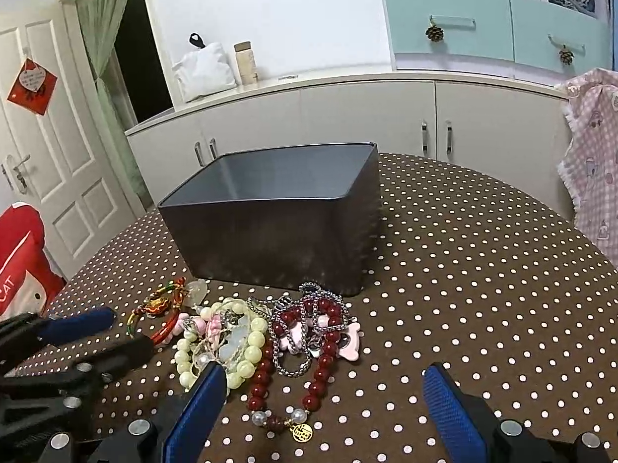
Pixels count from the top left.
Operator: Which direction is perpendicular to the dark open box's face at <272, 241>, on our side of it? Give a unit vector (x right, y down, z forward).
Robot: (-0.33, 0.57, -0.75)
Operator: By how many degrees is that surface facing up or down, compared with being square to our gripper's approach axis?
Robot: 32 degrees down
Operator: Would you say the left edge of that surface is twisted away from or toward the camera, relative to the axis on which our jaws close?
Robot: Away
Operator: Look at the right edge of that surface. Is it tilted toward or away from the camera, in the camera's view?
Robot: Toward
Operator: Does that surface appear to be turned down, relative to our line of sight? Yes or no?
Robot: Yes
